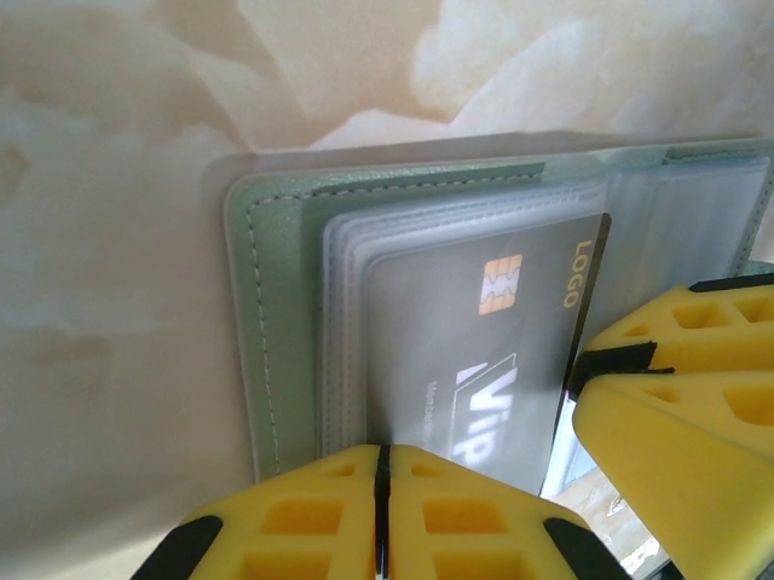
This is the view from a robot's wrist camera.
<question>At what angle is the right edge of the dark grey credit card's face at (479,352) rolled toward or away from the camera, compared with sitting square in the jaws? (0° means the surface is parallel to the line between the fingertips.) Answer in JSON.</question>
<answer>{"direction": "away", "degrees": 31}</answer>
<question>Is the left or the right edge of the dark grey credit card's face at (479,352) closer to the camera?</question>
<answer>Left</answer>
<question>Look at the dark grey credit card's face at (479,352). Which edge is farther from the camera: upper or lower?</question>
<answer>Lower</answer>
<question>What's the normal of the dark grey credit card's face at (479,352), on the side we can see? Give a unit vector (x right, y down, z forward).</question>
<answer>[0.53, 0.35, -0.77]</answer>
